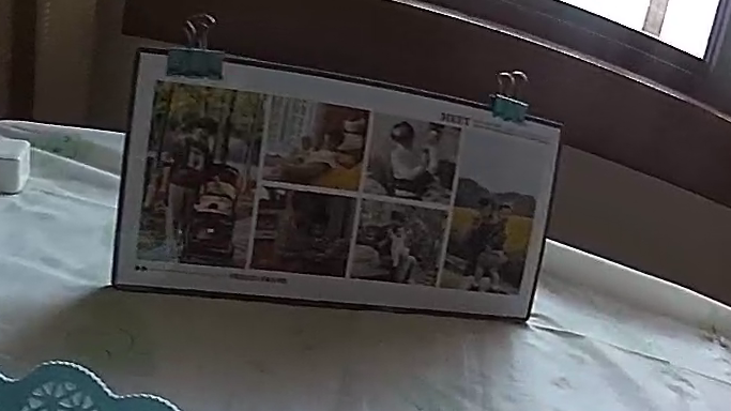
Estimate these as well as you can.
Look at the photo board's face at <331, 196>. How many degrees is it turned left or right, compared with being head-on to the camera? 17° right.
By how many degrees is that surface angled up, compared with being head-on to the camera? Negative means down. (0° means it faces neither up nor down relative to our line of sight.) -7
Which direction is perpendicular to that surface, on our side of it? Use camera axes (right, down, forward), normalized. x=0.34, y=0.13, z=-0.93
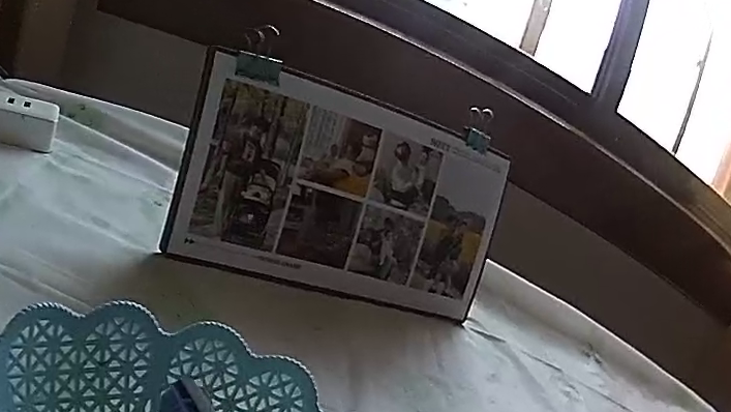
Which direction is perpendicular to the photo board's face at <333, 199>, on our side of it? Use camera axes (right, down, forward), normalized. x=0.52, y=0.19, z=-0.83
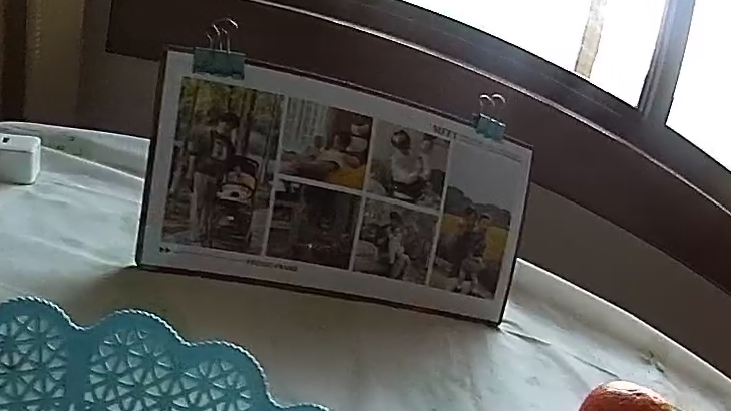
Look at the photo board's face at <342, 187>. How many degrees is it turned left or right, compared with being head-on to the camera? 24° right.
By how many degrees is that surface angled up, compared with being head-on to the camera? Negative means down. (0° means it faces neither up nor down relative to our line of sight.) -4
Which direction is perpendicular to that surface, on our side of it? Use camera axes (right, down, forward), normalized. x=0.43, y=0.10, z=-0.90
